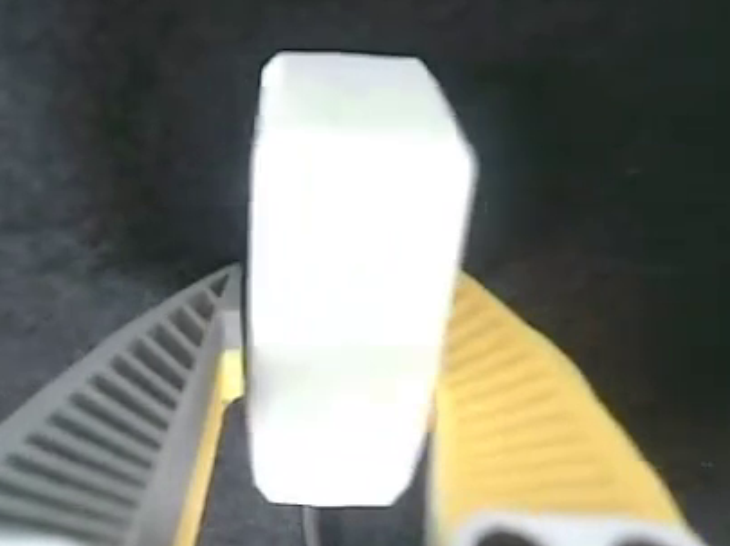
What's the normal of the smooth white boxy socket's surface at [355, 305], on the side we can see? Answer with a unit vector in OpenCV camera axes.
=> (0.07, 0.62, -0.78)
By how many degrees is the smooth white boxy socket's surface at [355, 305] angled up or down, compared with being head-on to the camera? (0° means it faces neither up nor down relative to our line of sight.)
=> Down by 40 deg.
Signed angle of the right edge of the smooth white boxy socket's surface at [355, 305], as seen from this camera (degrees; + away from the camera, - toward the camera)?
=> 4
